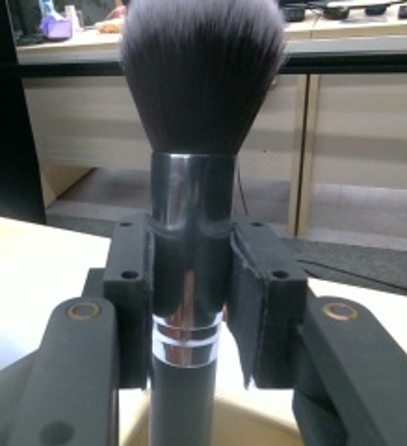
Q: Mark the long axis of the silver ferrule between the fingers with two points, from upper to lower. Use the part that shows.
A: [195, 154] and [183, 367]
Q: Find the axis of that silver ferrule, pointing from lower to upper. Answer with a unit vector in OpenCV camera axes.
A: (0.06, -0.94, -0.34)
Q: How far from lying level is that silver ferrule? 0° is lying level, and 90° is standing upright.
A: 79°.
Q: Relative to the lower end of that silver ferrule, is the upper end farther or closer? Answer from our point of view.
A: Closer.
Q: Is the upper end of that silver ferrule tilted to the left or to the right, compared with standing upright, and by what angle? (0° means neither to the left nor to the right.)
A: 5° to the right.
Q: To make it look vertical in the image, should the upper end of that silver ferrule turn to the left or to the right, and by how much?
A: Turn it 3° to the left.
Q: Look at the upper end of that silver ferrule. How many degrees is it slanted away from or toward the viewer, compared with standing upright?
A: 10° away from the viewer.
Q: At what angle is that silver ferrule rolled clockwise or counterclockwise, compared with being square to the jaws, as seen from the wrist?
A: 1° clockwise.
